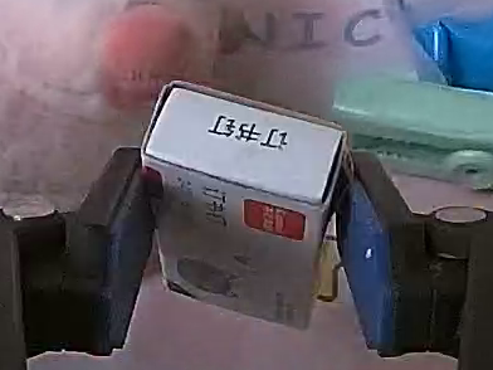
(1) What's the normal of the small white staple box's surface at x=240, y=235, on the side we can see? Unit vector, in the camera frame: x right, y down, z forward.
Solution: x=-0.30, y=0.74, z=-0.60
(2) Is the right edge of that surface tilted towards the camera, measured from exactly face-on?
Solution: yes
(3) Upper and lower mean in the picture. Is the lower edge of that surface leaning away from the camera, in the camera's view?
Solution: yes
